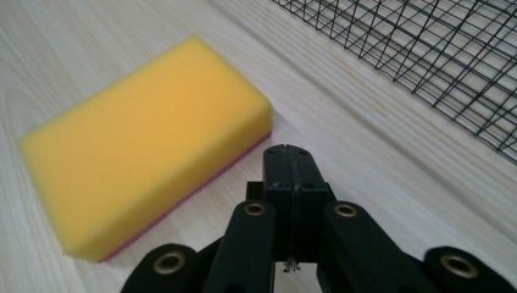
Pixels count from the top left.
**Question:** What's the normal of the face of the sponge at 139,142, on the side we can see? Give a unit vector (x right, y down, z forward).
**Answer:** [-0.06, -0.44, -0.90]

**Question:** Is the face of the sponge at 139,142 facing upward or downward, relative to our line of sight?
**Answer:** upward

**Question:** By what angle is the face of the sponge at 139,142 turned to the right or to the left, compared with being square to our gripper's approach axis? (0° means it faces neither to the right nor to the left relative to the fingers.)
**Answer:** to the left by 5 degrees

